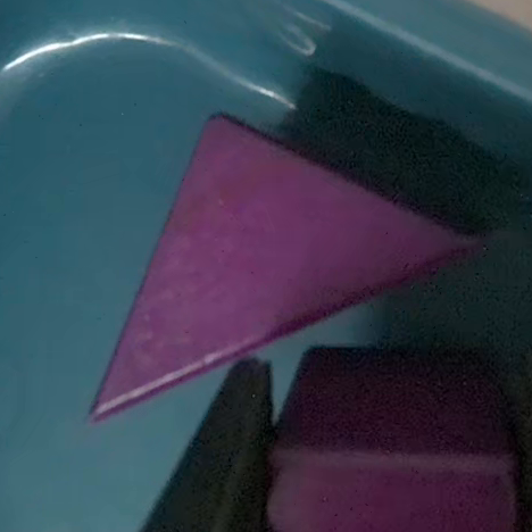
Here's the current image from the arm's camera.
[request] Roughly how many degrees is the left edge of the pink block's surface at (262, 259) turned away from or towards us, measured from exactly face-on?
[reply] Away from us by 18 deg.
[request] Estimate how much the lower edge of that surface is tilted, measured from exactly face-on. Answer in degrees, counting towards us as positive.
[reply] -6
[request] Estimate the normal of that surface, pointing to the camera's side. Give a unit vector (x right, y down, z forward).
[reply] (-0.30, 0.10, -0.95)
